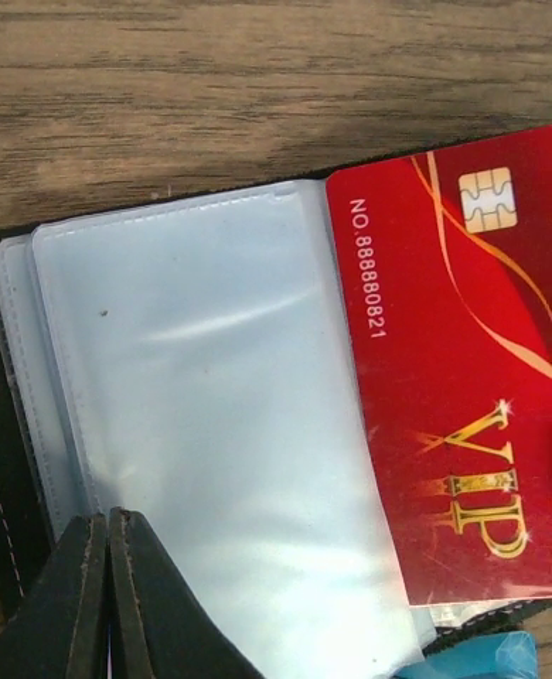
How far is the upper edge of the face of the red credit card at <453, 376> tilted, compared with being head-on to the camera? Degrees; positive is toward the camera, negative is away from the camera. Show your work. Normal (right, down, forward): [0.01, 0.06, -1.00]
Result: 7
